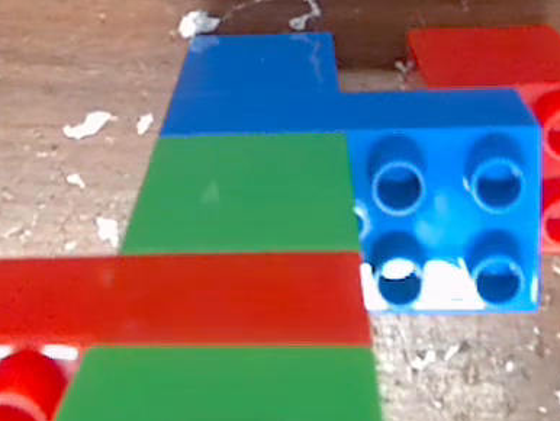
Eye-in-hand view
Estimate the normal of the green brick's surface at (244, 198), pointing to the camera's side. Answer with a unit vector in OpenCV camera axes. x=-0.03, y=-0.91, z=-0.40
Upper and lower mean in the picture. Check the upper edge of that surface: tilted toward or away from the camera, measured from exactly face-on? Away from the camera
